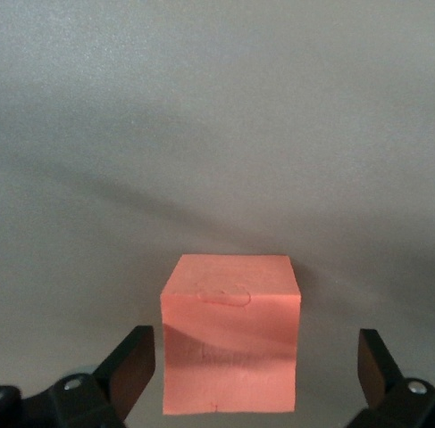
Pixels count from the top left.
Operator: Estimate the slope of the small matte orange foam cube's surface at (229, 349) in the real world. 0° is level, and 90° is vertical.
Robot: 2°
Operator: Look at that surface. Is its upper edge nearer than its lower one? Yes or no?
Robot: yes
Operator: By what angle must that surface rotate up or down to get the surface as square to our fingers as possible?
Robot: turn it up by 4°
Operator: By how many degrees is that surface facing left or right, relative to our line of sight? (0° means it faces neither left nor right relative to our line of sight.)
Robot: left by 4°
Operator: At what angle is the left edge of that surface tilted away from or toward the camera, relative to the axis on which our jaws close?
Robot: toward by 4°
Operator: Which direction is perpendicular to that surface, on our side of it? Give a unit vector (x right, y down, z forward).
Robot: x=-0.11, y=0.15, z=-0.98
